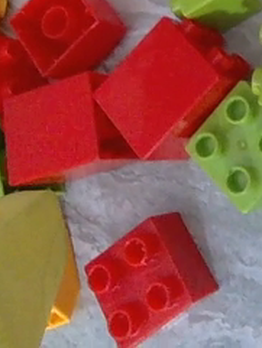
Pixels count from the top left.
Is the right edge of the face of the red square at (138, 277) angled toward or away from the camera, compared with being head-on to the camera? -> Toward.
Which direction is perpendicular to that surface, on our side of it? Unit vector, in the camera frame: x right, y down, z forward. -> (-0.50, -0.01, -0.87)
